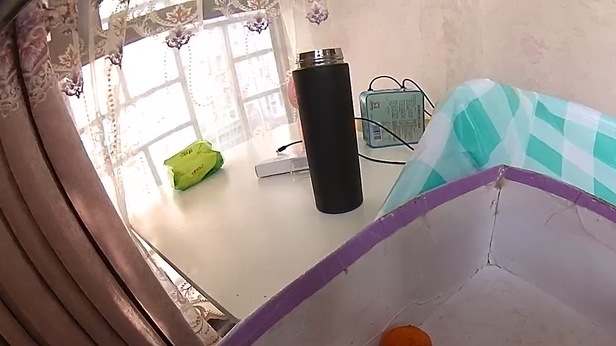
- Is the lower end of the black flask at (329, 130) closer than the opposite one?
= No
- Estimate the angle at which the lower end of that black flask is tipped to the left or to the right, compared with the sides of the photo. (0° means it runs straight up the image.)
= To the right by 8 degrees
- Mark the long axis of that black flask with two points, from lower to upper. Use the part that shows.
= (341, 213) and (318, 49)
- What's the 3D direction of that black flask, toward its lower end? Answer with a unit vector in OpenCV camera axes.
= x=0.18, y=0.93, z=0.32
